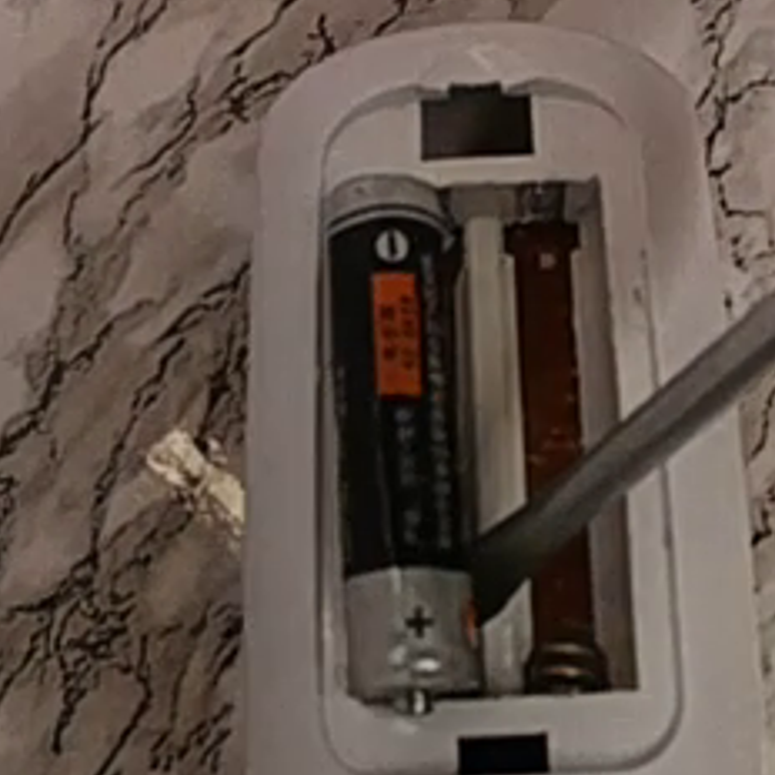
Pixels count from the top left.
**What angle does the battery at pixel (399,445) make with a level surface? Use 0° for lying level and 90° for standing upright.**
1 degree

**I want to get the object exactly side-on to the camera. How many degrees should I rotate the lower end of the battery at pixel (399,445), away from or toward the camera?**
turn it 19 degrees away from the camera

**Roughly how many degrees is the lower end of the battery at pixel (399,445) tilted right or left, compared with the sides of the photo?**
3 degrees right

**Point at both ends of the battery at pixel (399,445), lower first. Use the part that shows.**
(414,713) and (389,177)

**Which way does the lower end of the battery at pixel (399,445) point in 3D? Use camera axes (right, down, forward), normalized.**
x=0.04, y=0.93, z=-0.36

